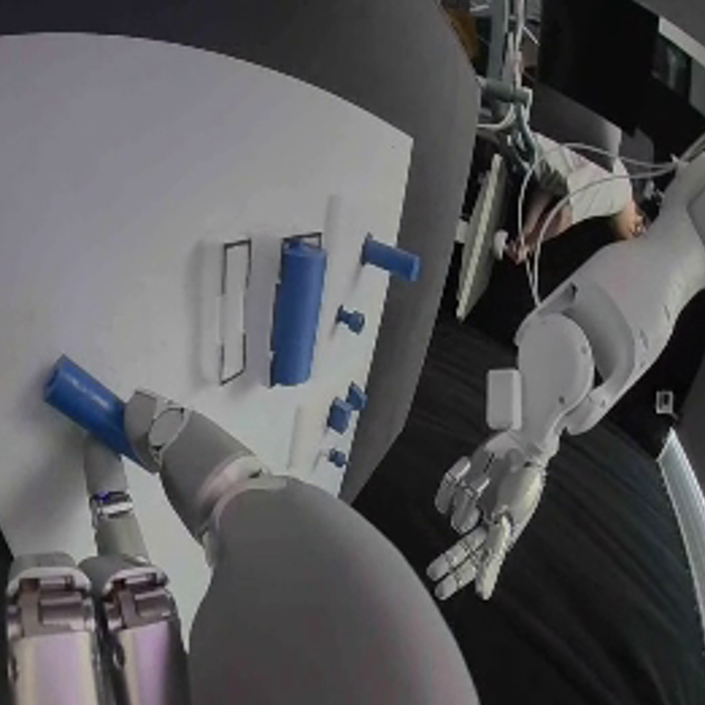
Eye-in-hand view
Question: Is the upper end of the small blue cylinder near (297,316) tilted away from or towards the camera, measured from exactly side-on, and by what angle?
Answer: 18° towards

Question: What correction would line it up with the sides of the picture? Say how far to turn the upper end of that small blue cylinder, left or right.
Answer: Turn it 8° left

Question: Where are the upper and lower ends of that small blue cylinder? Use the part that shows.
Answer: (306,242) and (286,387)

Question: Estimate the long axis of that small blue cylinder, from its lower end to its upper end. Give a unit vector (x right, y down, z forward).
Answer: (0.25, -0.91, -0.34)

